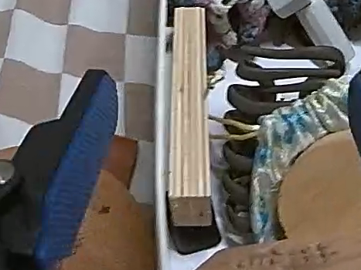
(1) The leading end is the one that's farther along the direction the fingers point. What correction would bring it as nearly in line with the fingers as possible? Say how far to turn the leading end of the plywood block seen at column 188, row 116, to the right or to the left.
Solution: turn it to the right by 2 degrees
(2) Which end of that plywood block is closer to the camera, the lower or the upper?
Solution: the lower end
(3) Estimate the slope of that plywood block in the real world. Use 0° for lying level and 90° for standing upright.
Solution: 10 degrees
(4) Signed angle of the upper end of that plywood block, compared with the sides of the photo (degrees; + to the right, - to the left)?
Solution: 1
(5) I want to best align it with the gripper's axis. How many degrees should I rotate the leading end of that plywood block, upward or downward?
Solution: turn it downward by 20 degrees
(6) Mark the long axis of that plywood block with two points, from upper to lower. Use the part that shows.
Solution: column 190, row 7 and column 187, row 225
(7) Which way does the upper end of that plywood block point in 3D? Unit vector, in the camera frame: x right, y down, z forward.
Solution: [0.03, -0.84, 0.55]
